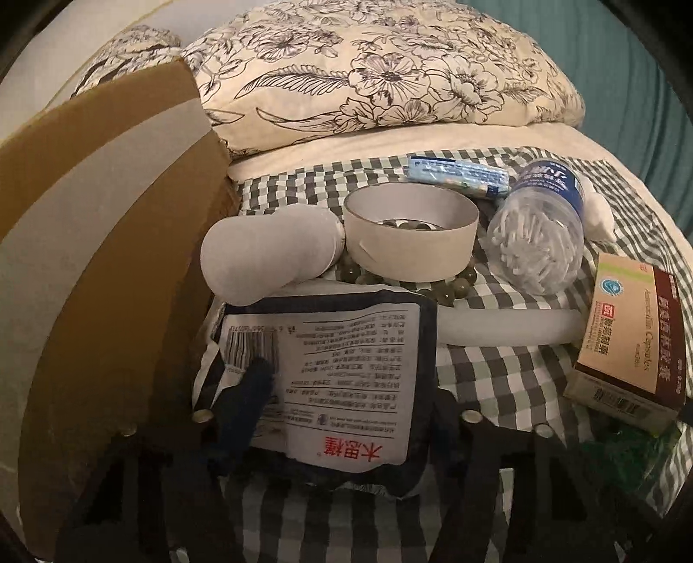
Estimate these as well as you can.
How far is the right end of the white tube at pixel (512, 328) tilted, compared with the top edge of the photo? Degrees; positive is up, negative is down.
0
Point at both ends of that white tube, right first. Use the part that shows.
(585, 328) and (437, 327)
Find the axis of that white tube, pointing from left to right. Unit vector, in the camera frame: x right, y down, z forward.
x=0.99, y=0.03, z=-0.16
